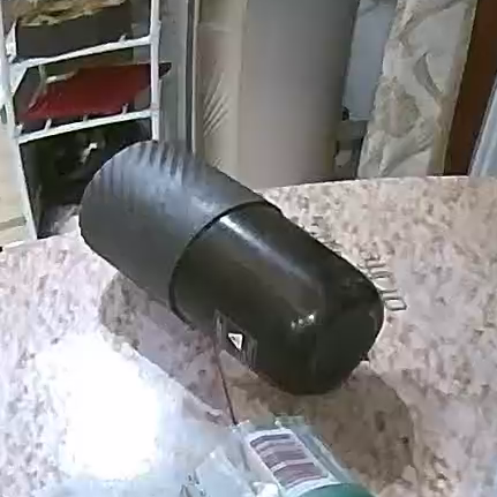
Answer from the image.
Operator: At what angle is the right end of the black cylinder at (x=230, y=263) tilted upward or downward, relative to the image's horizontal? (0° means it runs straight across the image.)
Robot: Downward by 34 deg.
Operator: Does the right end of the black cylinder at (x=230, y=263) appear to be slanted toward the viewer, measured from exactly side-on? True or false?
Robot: True.
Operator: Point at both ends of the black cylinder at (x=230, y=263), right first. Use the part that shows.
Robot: (x=362, y=359) and (x=95, y=175)
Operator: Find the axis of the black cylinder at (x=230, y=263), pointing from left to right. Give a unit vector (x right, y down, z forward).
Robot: [0.68, 0.50, -0.53]
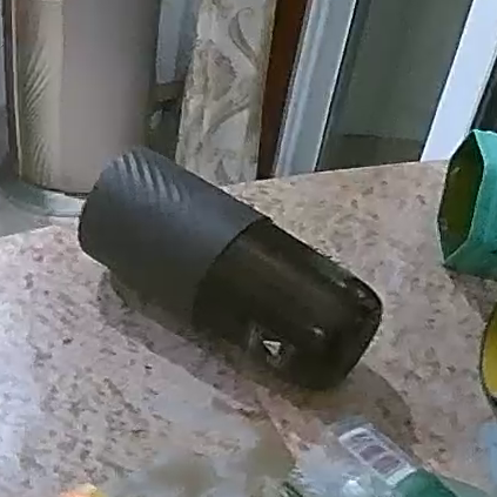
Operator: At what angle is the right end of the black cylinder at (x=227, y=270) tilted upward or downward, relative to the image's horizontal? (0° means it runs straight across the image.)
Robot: Downward by 32 deg.
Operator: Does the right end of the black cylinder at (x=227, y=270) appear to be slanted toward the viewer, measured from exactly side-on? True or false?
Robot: True.
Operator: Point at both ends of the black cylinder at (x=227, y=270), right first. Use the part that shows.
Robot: (x=360, y=357) and (x=92, y=187)
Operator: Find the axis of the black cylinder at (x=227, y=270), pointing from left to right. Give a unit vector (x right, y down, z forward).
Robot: [0.80, 0.51, -0.31]
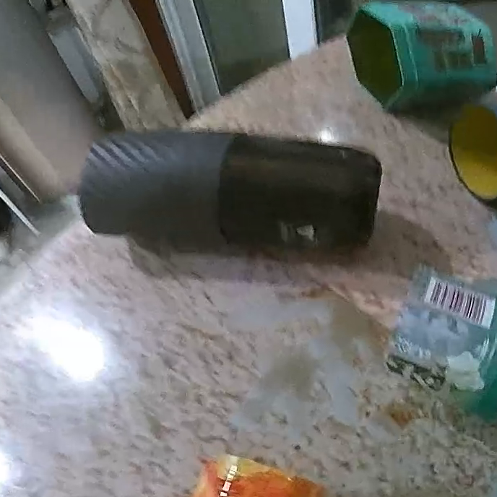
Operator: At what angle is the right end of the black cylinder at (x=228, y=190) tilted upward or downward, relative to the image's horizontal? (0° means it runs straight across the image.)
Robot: Downward by 5 deg.
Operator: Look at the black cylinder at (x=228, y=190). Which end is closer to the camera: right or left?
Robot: The right end.
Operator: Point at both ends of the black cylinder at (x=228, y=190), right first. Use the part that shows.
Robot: (x=375, y=213) and (x=79, y=188)
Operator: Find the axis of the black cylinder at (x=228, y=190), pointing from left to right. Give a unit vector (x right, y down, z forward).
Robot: [0.97, 0.14, -0.18]
